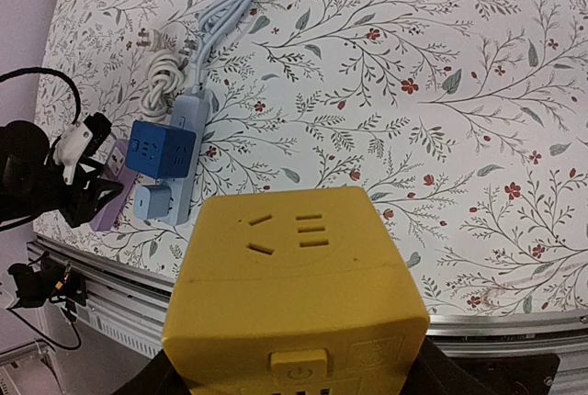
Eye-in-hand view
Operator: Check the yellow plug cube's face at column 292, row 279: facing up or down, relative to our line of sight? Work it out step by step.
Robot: Normal (right, down, forward): [-0.03, -0.84, -0.54]
Result: up
